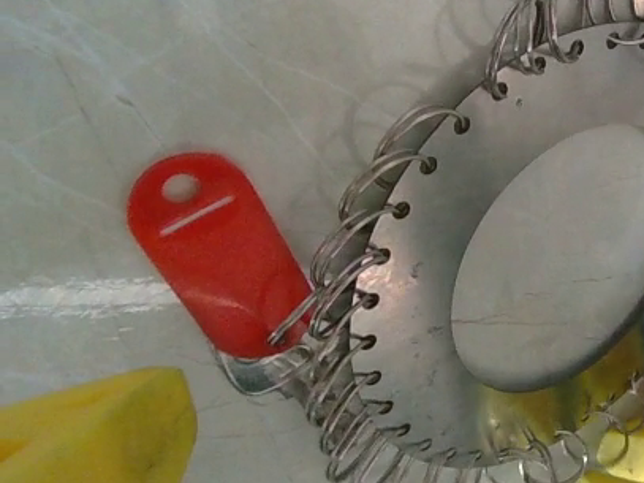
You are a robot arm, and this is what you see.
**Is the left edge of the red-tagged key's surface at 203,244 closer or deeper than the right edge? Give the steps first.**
Normal (right, down, forward): [0.28, 0.42, -0.86]
Result: closer

